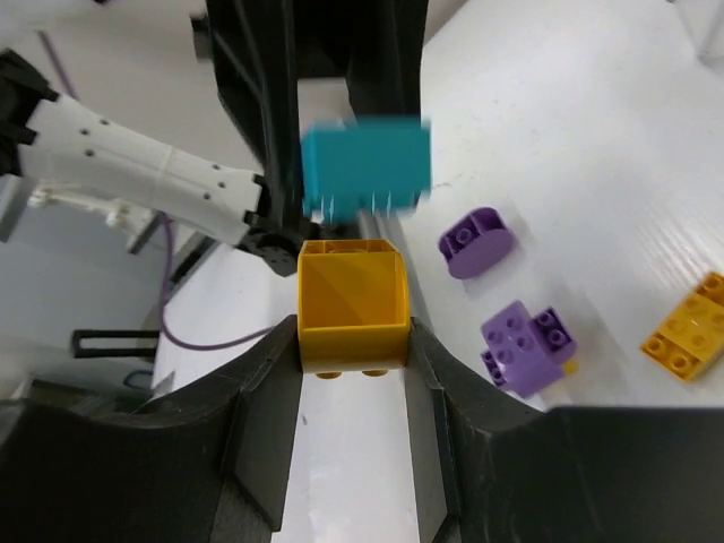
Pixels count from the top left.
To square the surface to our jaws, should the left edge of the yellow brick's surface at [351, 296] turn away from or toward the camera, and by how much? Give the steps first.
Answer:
Normal (right, down, forward): (0.09, -0.21, -0.97)
Line between the fingertips: (1.00, 0.00, -0.03)
Result: turn it 7 degrees away from the camera
